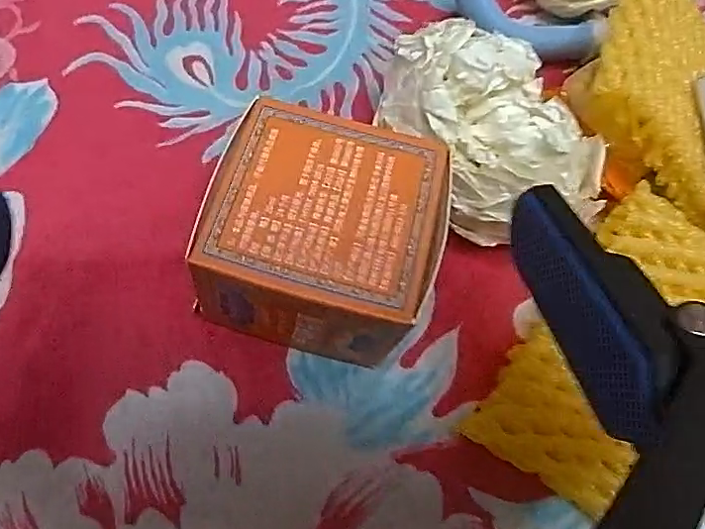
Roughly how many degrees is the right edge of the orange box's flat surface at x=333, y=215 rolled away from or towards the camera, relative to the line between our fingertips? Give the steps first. Normal (right, down, forward): x=0.15, y=-0.34, z=-0.93
Line between the fingertips: x=0.99, y=-0.03, z=0.15
Result: 1° away
